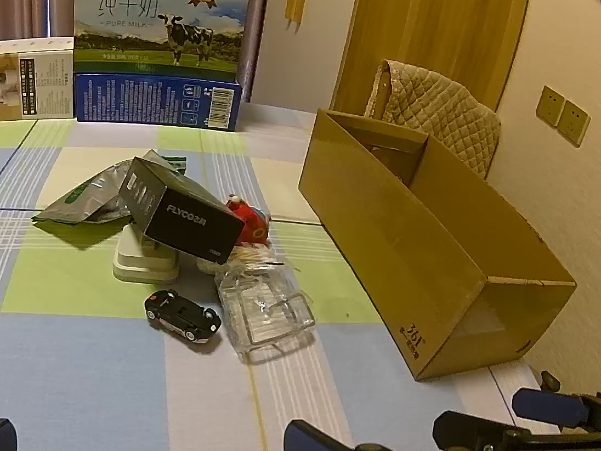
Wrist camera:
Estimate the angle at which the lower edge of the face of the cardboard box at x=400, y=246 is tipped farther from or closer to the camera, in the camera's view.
0°.
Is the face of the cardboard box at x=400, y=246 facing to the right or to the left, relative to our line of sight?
Left.
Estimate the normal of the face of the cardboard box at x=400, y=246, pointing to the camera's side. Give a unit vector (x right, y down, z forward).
(-0.89, 0.01, -0.45)
